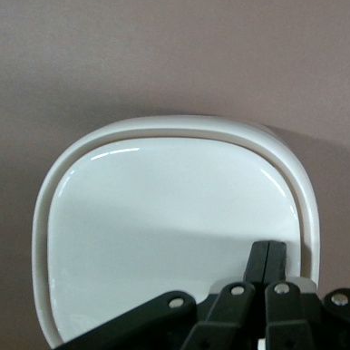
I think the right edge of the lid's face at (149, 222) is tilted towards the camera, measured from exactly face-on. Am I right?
yes
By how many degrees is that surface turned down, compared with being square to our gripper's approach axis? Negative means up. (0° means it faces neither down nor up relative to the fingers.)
0
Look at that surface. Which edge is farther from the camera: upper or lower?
the lower edge
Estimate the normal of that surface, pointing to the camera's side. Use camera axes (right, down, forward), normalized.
(-0.31, 0.24, -0.92)
